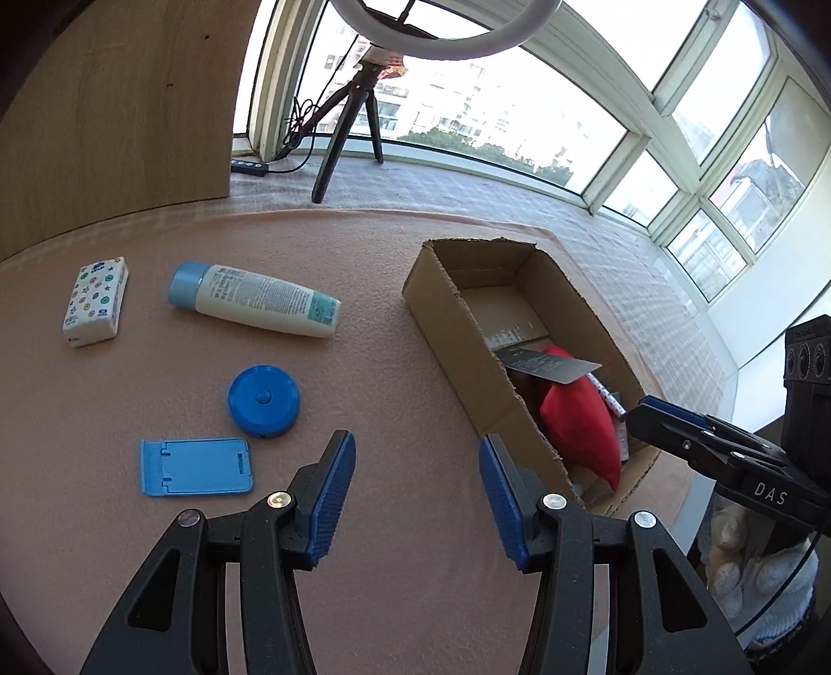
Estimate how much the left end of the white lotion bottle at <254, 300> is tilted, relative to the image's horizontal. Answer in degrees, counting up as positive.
14
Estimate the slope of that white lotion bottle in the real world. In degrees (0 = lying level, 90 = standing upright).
3°
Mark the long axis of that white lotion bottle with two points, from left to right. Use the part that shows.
<171, 280> and <338, 322>
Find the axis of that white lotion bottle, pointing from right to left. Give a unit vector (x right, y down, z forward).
(-0.92, -0.25, -0.30)
